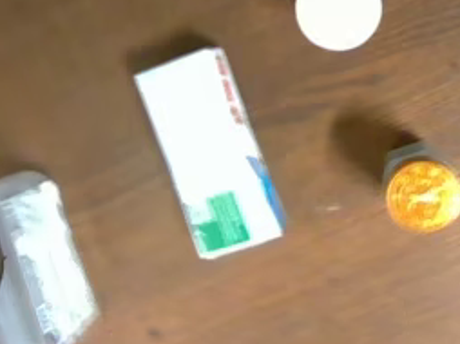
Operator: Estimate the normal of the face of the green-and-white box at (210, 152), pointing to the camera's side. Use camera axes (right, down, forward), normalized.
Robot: (-0.24, 0.24, -0.94)
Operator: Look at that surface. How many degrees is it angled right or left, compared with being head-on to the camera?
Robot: 16 degrees left
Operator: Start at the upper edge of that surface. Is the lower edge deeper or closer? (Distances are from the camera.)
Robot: Deeper
